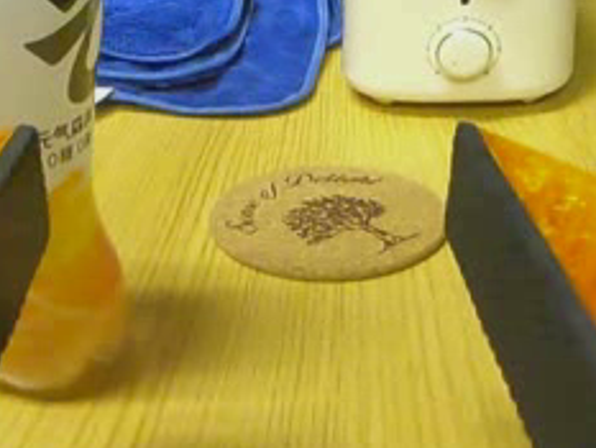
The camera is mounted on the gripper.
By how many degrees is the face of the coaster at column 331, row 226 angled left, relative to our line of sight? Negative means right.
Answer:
-1
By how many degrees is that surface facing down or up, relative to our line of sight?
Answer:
54° up
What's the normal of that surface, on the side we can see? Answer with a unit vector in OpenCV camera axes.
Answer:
x=0.00, y=-0.81, z=-0.59
